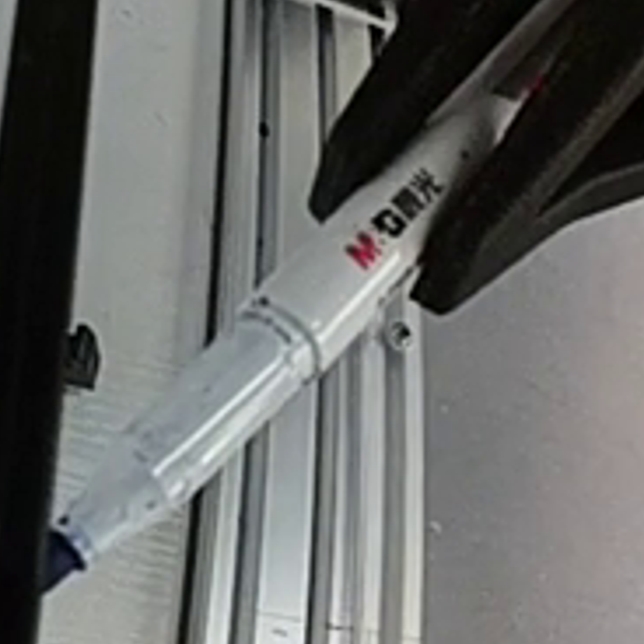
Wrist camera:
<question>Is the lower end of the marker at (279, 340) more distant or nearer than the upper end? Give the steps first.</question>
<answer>Ends: lower (41, 580); upper (502, 86)
Axis, upper to lower (right, down, forward): x=-0.58, y=0.63, z=-0.51
Result: nearer</answer>
